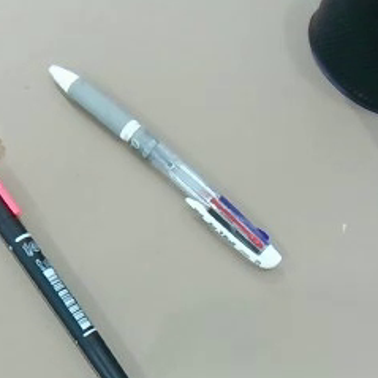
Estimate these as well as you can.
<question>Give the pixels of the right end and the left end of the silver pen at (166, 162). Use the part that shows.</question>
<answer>(275, 267) and (51, 65)</answer>
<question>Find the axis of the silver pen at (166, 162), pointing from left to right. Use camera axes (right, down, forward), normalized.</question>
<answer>x=0.72, y=0.67, z=-0.15</answer>
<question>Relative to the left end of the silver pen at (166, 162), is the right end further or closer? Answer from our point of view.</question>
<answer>Closer.</answer>
